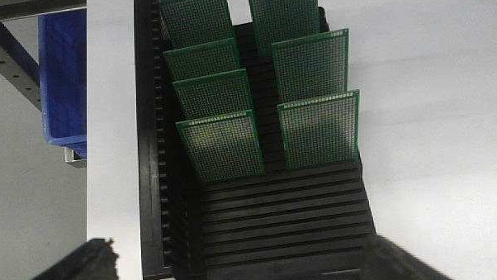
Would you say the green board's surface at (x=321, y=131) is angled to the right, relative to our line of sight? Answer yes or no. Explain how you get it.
Normal (right, down, forward): (0.11, 0.72, -0.68)
Result: Yes.
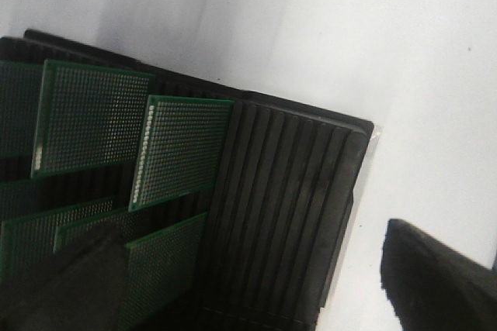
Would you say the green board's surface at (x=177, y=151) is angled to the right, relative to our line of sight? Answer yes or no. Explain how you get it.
Normal (right, down, forward): (0.86, 0.30, -0.40)
Result: Yes.
